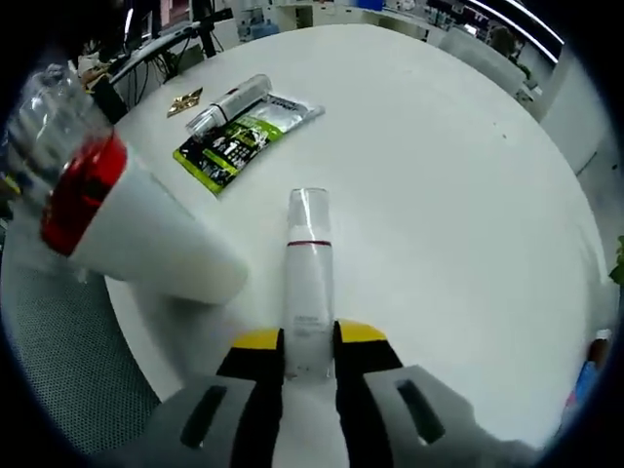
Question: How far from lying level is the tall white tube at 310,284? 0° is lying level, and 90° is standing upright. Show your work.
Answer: Ends: lower 309,379; upper 310,188
Axis, upper to lower (right, down, forward): [0.00, 0.92, -0.39]
Up: [-0.02, -0.37, -0.93]
Result: 1 deg

